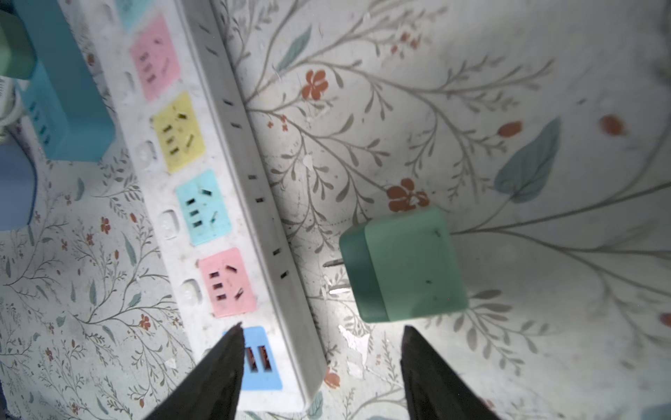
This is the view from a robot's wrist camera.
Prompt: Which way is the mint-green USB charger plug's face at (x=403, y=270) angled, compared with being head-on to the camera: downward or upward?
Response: downward

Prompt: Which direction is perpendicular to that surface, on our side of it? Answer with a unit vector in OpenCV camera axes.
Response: [-0.35, 0.14, -0.93]

